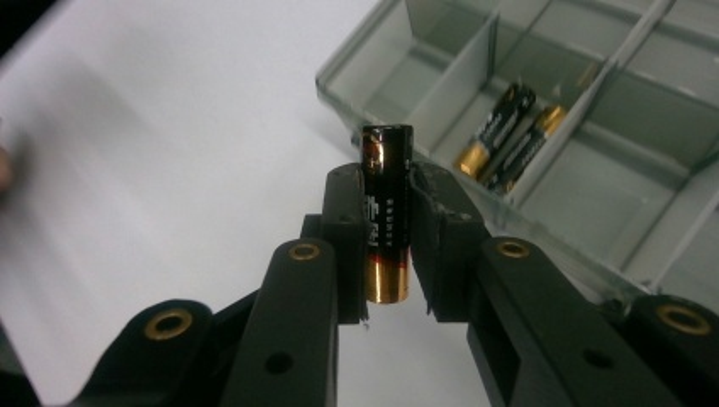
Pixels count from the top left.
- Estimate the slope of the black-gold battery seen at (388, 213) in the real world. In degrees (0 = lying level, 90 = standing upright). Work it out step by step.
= Ends: upper (387, 125); lower (390, 302)
Axis, lower to upper (right, down, forward): x=-0.04, y=-0.97, z=-0.23
Up: x=-0.28, y=-0.30, z=-0.91
Result: 31 degrees
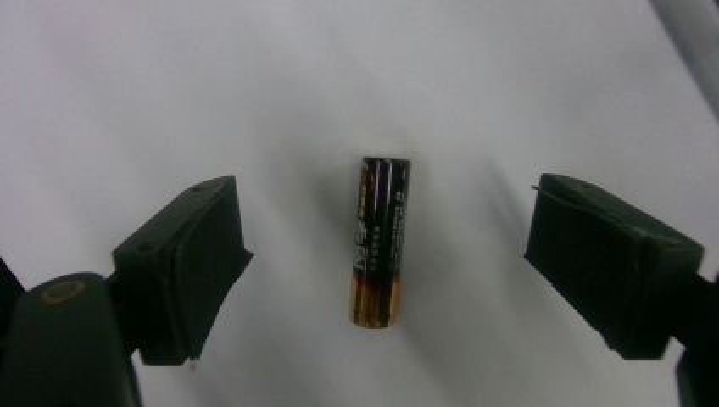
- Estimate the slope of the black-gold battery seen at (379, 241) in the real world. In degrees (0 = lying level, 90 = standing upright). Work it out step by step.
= Ends: upper (386, 158); lower (372, 327)
Axis, lower to upper (right, down, forward): x=0.07, y=-0.99, z=-0.15
Up: x=-0.05, y=0.11, z=-0.99
Result: 2 degrees
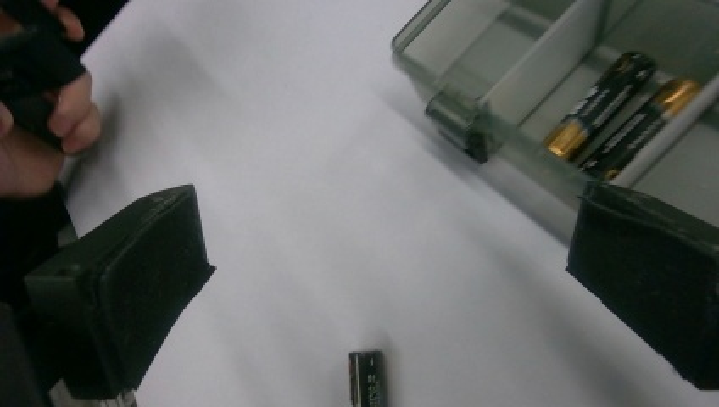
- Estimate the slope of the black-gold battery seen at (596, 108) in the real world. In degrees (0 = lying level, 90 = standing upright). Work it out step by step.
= Ends: lower (555, 154); upper (645, 55)
Axis, upper to lower (right, down, forward): x=-0.64, y=0.76, z=0.11
Up: x=-0.41, y=-0.28, z=-0.87
Result: 3 degrees
